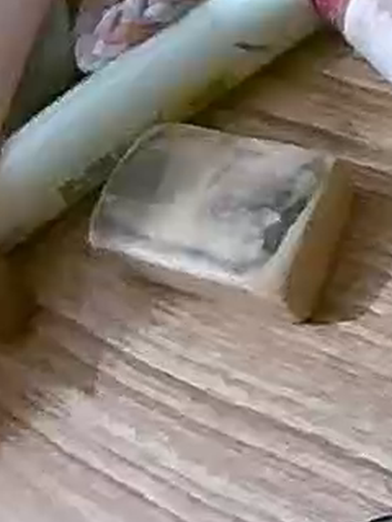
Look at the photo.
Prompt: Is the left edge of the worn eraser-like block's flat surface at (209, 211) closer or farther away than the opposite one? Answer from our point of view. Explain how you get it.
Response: Normal (right, down, forward): x=-0.47, y=-0.44, z=-0.77
Result: Farther away.

